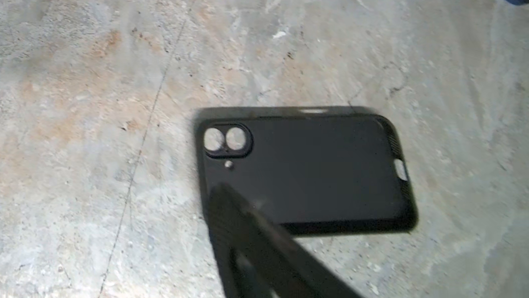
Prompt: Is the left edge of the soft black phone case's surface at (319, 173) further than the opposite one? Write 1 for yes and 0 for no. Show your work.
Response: Normal (right, down, forward): (0.55, 0.06, -0.83)
Result: 0

